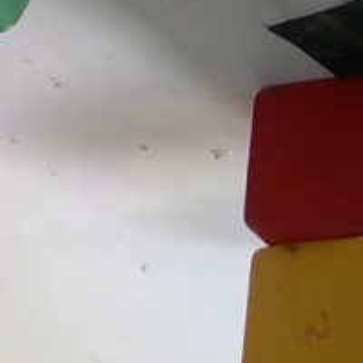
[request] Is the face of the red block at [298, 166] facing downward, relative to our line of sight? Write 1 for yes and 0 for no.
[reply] 0
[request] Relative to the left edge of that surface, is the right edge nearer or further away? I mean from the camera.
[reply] nearer
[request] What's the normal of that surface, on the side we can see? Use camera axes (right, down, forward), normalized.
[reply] (-0.46, -0.42, -0.78)
